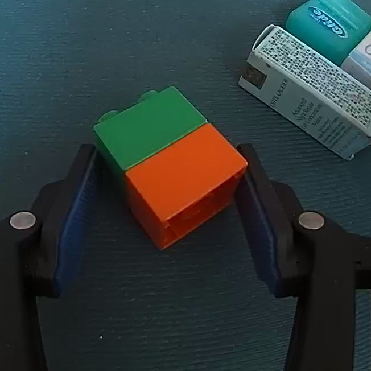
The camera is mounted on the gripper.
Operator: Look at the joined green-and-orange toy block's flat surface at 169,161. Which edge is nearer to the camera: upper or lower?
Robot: lower
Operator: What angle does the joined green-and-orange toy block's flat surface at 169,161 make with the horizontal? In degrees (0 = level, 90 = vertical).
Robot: 3°
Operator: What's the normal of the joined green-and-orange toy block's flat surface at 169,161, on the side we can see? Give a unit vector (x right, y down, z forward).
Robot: x=0.07, y=-0.39, z=-0.92
